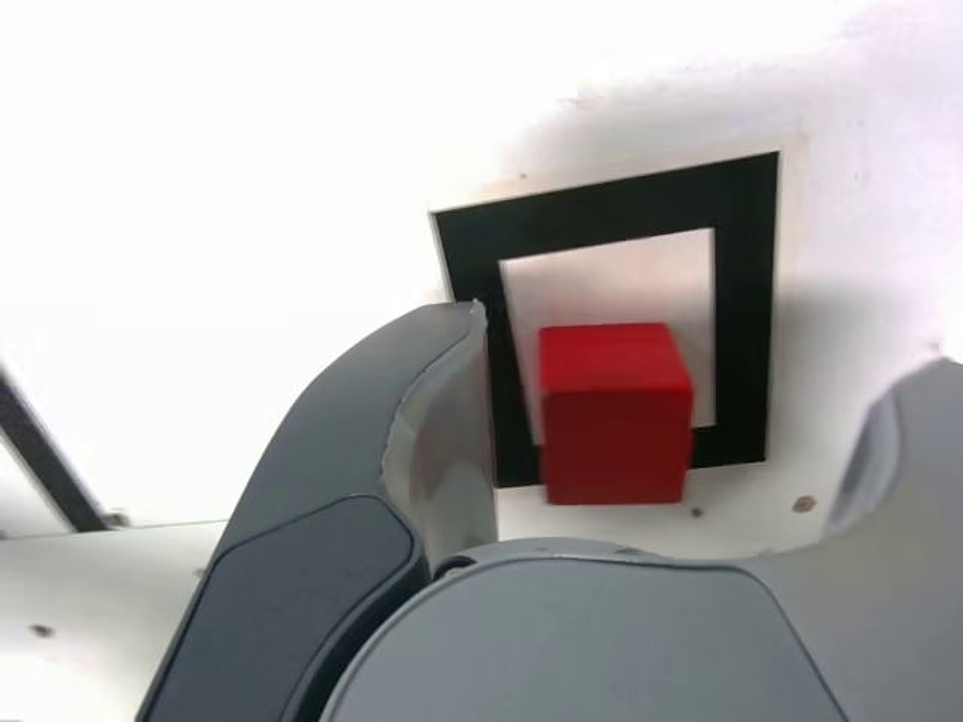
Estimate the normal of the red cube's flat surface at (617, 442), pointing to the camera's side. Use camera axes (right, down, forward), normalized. [-0.10, 0.45, -0.89]
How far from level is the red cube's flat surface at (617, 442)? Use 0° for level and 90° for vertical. 3°
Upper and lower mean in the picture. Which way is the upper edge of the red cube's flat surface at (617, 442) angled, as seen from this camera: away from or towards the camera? Towards
